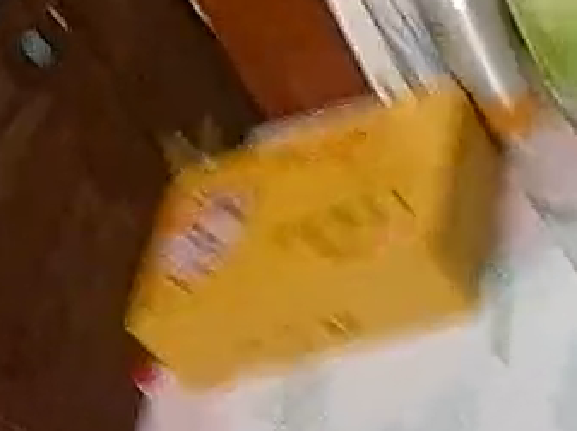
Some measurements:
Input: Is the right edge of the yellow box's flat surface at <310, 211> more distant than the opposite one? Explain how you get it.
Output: Normal (right, down, forward): [-0.54, -0.63, -0.56]
Result: nope
